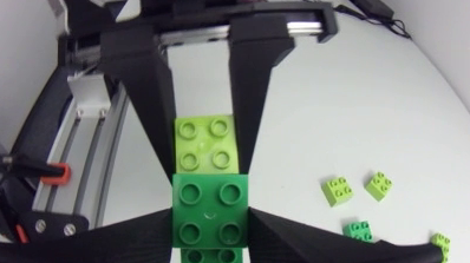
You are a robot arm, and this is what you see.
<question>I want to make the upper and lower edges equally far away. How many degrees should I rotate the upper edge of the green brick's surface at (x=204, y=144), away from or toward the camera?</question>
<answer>turn it 13° toward the camera</answer>
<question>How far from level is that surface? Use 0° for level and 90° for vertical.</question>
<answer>26°</answer>
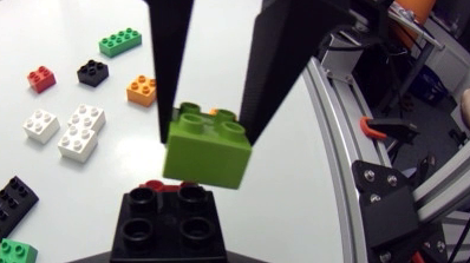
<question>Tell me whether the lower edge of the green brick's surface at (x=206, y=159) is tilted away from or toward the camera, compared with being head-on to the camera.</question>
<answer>away</answer>
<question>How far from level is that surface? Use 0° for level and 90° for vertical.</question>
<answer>66°</answer>
